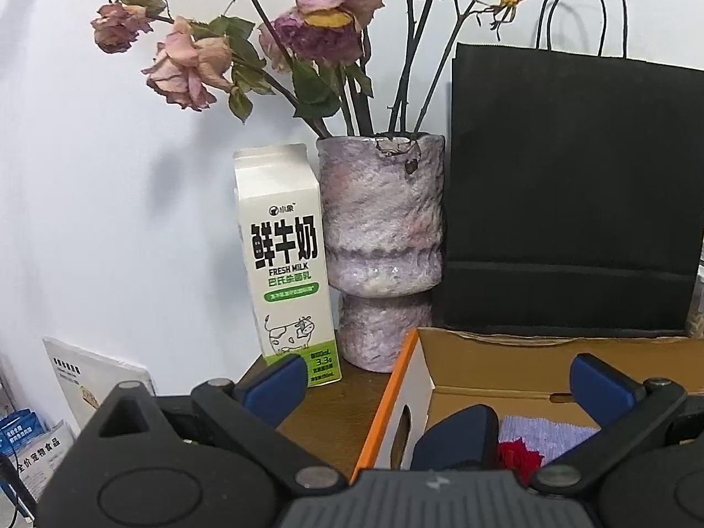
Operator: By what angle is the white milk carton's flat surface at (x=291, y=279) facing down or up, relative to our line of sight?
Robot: 18 degrees down
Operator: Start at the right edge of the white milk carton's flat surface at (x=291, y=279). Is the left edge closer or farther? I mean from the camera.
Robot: closer
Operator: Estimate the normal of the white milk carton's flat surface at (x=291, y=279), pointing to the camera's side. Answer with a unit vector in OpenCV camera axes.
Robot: x=0.33, y=0.27, z=-0.90
